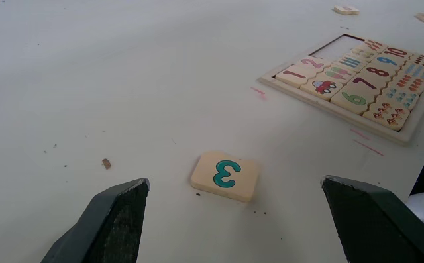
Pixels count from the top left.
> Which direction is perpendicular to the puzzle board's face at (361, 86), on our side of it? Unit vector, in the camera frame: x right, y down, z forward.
x=0.06, y=-0.78, z=-0.63
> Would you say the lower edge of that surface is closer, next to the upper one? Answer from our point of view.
Yes.
